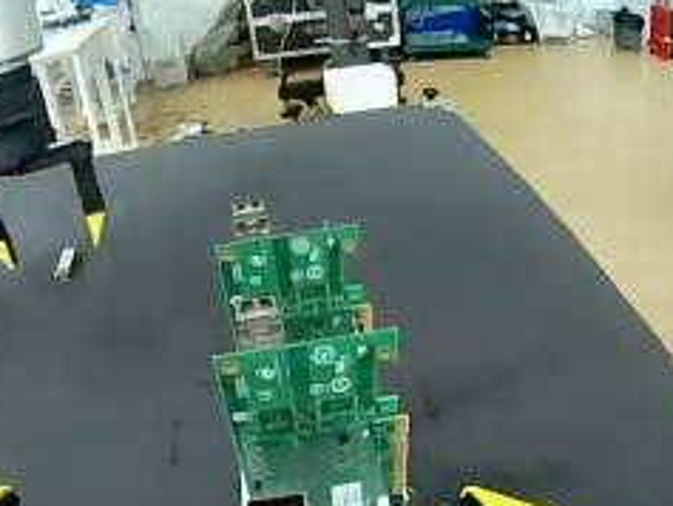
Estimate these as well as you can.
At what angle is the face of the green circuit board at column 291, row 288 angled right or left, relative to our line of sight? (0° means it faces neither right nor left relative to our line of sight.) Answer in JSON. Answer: {"direction": "right", "degrees": 5}
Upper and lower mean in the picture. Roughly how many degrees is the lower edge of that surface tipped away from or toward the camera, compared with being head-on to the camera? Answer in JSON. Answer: {"direction": "away", "degrees": 33}
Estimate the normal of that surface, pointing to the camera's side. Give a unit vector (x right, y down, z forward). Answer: x=0.13, y=0.50, z=-0.86
